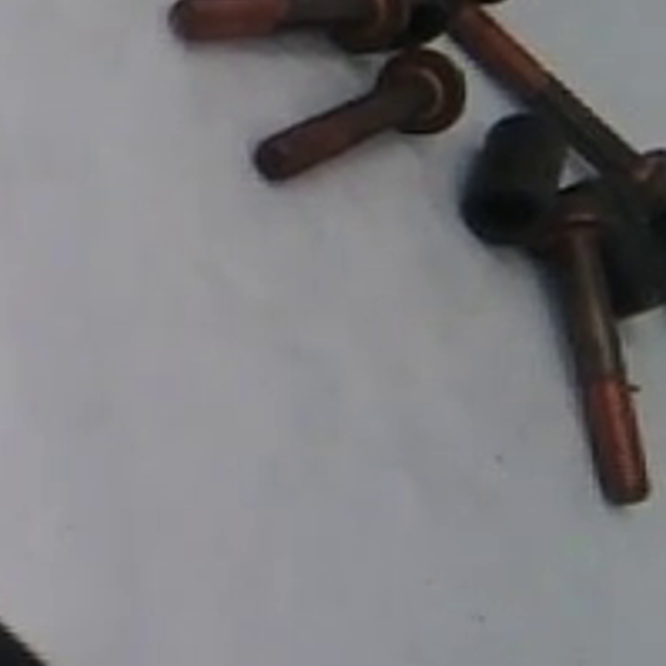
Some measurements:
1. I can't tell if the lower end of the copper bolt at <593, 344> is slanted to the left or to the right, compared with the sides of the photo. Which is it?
right
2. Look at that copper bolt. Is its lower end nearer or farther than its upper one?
nearer
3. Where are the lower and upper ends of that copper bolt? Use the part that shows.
<624, 504> and <562, 189>
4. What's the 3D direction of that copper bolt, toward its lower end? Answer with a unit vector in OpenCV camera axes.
x=0.09, y=0.90, z=-0.42
